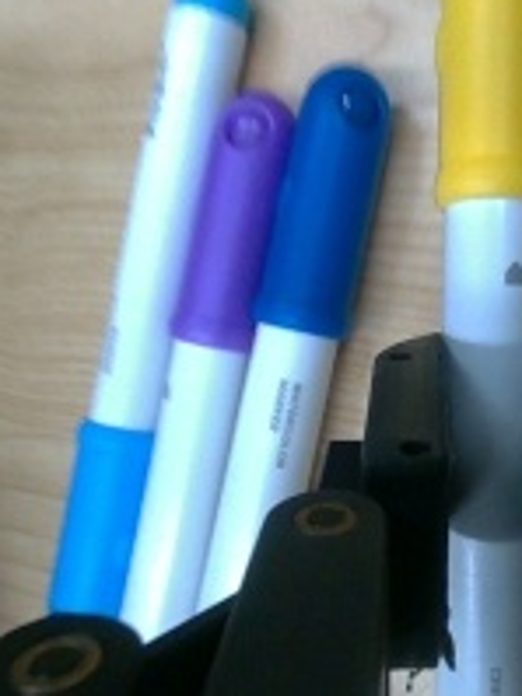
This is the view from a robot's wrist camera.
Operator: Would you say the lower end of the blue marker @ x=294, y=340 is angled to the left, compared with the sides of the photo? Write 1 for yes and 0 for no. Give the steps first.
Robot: Ends: lower x=227, y=611; upper x=361, y=70
Result: 1
